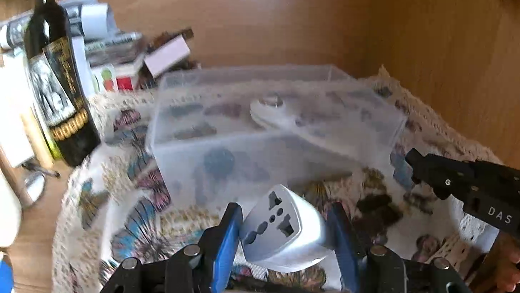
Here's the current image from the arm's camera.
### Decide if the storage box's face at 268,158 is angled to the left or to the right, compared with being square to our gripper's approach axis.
To the right

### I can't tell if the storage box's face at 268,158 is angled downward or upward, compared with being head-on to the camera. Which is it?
Downward

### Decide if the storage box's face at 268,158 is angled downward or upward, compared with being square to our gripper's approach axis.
Downward

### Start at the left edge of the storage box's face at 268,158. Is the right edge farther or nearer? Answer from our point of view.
Farther

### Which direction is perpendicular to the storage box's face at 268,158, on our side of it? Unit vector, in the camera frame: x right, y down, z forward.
x=0.29, y=0.65, z=-0.70

